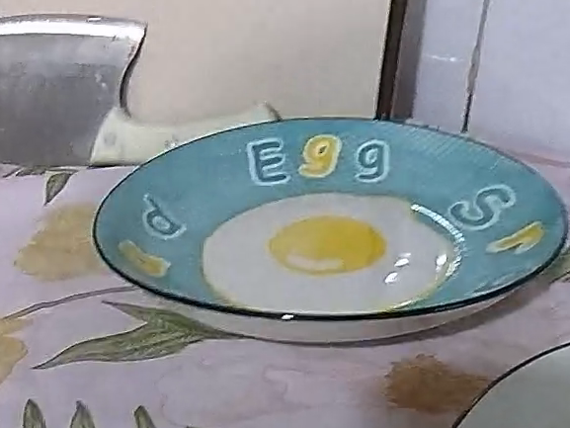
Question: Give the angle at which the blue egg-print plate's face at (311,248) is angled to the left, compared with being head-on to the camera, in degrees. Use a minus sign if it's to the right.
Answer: -2

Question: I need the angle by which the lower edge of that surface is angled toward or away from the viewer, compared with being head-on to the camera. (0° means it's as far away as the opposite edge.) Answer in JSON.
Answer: {"direction": "toward", "degrees": 60}

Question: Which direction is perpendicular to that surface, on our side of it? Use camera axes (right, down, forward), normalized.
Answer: x=0.00, y=-0.89, z=-0.46

